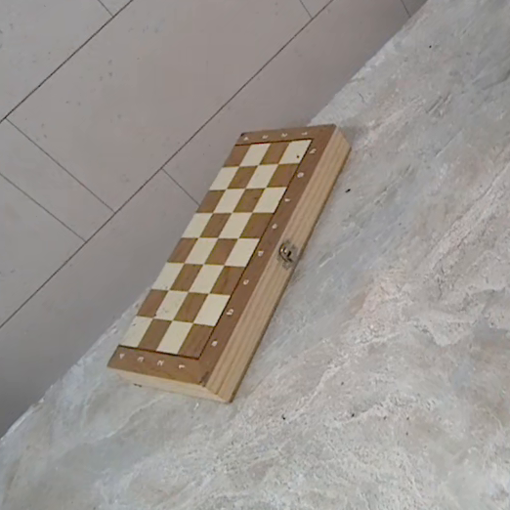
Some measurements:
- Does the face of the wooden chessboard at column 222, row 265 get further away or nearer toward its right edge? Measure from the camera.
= nearer
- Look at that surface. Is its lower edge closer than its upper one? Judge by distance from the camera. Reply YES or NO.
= YES
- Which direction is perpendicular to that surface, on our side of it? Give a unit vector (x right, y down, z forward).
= (-0.59, -0.57, -0.58)
